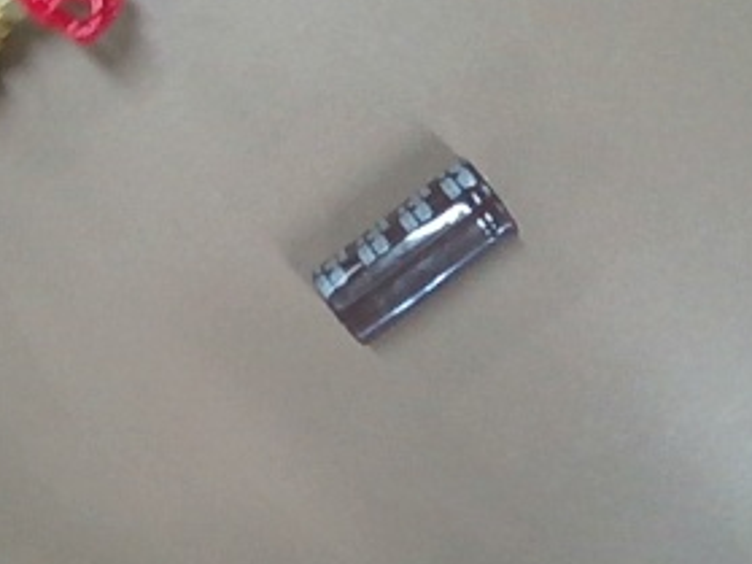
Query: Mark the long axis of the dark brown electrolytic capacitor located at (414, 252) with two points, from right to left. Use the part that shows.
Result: (494, 190) and (336, 313)
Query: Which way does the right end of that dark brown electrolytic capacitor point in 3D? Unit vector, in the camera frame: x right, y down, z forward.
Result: x=0.79, y=-0.61, z=-0.08
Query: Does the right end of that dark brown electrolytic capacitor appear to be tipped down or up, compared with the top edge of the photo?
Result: Up.
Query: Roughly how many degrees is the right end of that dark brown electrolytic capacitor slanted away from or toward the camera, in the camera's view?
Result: Toward by 2°.
